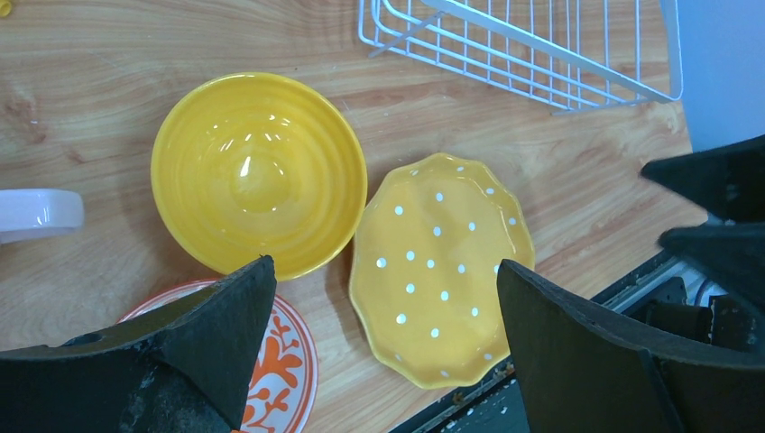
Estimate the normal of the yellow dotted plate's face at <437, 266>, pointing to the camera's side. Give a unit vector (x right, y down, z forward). (0.48, -0.08, -0.87)
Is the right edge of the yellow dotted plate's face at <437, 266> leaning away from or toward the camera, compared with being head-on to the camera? away from the camera
